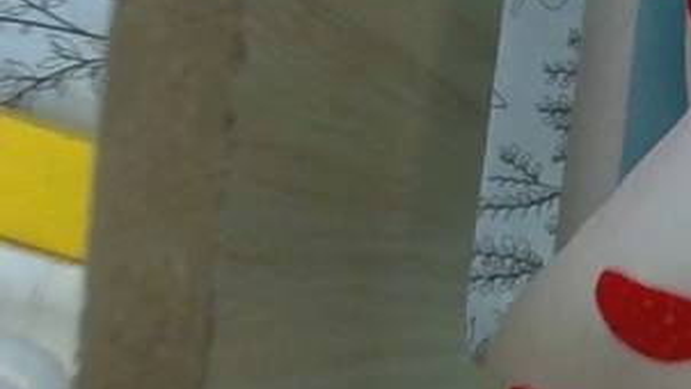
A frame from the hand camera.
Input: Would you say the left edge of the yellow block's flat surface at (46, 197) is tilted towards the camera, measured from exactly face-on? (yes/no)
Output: No
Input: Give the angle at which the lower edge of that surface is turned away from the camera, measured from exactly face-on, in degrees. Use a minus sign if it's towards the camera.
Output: -9
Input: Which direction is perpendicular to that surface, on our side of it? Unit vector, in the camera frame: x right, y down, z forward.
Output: [-0.28, -0.16, -0.95]
